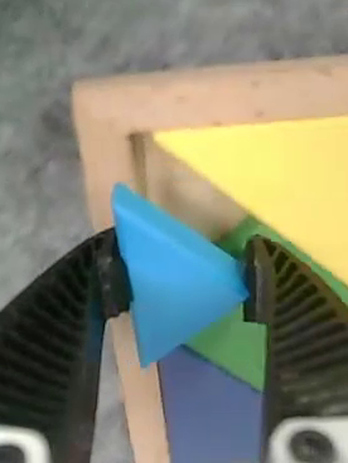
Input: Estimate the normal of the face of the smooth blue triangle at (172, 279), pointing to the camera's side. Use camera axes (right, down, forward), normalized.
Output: x=-0.09, y=0.52, z=-0.85
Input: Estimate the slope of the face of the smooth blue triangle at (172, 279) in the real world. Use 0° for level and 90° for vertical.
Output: 7°
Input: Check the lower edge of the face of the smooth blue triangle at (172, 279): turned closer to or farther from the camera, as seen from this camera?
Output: farther
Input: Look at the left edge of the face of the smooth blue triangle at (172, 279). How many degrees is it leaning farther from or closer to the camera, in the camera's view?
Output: 7° farther
